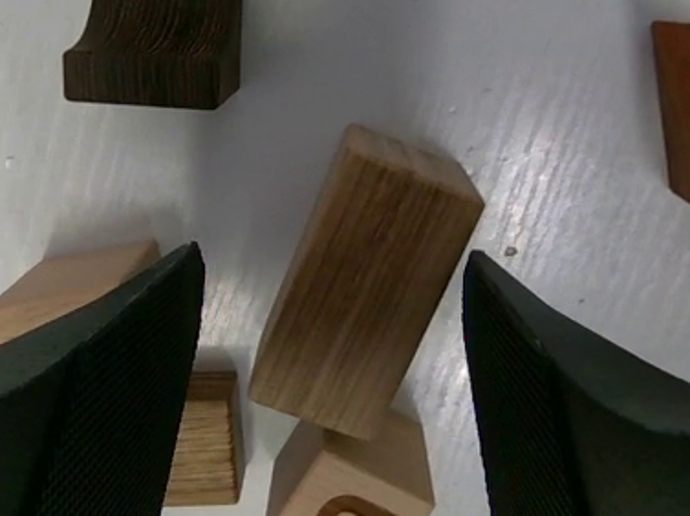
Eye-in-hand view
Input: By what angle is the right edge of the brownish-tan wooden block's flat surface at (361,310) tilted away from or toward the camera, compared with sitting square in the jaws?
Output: 0 degrees
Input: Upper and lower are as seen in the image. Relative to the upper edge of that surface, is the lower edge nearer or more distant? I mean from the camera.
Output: more distant
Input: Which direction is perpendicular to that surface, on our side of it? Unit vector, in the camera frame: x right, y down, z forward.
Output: x=-0.03, y=0.37, z=-0.93
